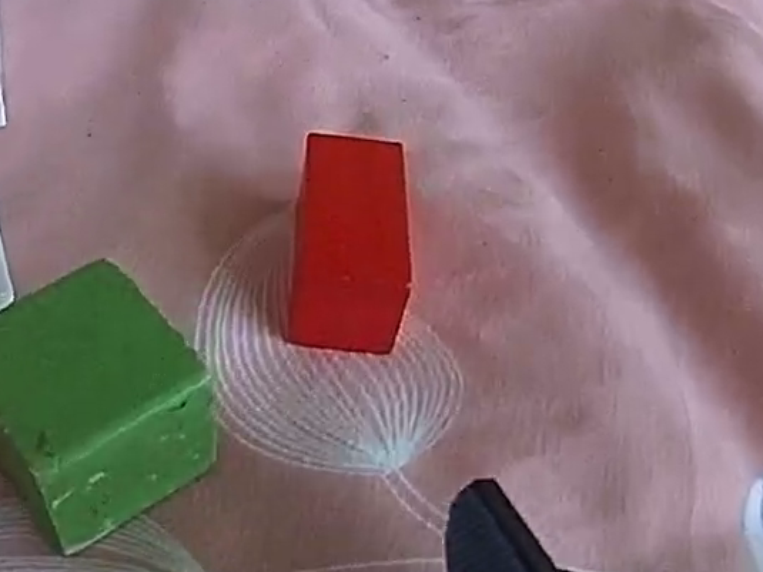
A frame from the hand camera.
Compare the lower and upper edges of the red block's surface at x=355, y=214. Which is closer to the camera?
lower
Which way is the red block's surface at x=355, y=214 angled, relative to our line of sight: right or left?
right
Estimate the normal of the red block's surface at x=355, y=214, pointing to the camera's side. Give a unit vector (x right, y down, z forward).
(0.16, -0.64, -0.75)
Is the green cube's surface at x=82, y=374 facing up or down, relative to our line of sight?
up
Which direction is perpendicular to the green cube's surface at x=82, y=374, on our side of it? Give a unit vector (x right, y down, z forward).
(0.17, -0.60, -0.78)
